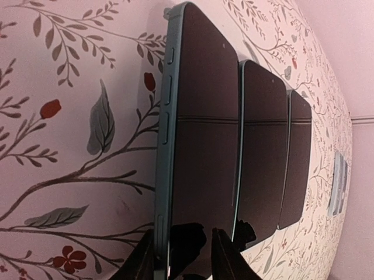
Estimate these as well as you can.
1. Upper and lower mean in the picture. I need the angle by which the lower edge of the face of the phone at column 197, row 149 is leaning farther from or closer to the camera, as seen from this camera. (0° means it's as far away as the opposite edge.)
farther by 3 degrees
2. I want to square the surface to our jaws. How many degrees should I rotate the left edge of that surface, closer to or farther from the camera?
turn it farther from the camera by 46 degrees
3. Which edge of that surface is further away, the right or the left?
right
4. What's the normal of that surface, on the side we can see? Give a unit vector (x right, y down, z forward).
[0.72, 0.00, -0.69]
